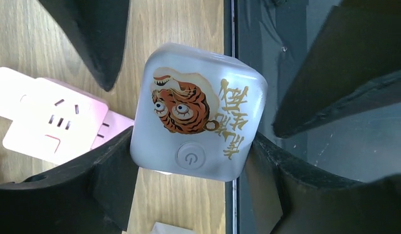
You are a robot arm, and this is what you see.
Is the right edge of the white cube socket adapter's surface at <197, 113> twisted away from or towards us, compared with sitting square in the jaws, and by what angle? 4° away
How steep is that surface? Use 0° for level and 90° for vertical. 22°
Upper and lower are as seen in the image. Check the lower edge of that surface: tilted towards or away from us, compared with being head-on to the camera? away
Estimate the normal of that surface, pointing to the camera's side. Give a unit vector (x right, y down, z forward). (0.07, 0.34, -0.94)
